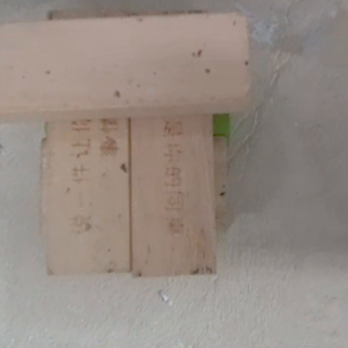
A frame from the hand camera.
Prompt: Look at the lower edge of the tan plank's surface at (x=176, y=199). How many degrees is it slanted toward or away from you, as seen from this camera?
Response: toward me by 4°

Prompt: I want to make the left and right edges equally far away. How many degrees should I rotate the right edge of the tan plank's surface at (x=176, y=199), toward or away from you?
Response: turn it away from me by 4°

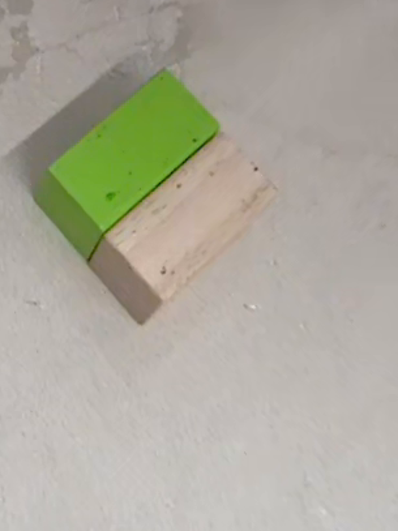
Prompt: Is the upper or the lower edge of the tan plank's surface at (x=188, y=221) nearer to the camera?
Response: the lower edge

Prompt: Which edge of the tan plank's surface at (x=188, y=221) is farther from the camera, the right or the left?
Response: the right edge

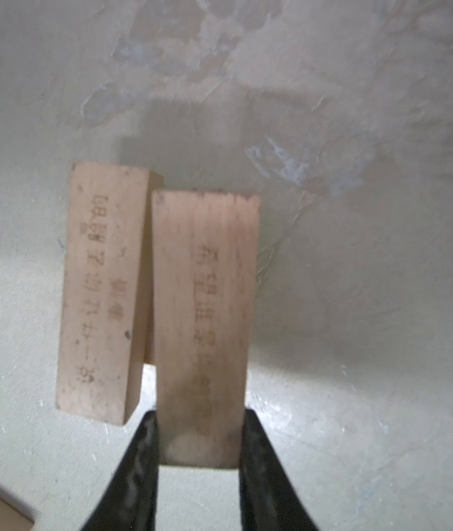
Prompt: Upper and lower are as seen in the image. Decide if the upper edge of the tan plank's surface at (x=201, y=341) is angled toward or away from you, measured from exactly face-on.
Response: toward me

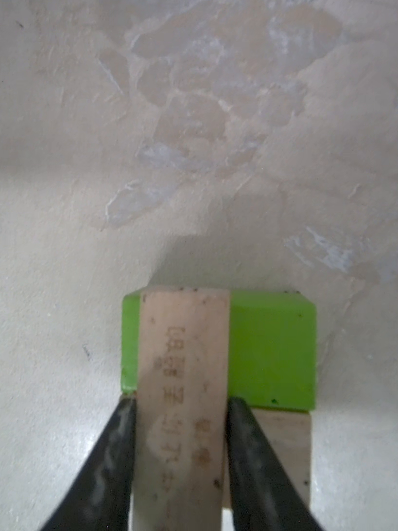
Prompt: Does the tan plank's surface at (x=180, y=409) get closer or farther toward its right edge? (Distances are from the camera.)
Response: closer

